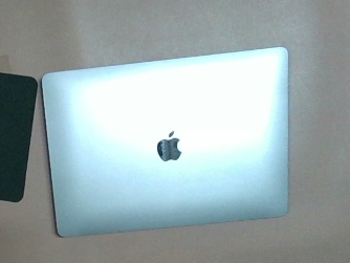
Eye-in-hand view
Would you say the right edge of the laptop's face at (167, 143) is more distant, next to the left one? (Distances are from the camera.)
Yes.
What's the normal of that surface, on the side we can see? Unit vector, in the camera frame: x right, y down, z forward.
(0.28, -0.04, -0.96)
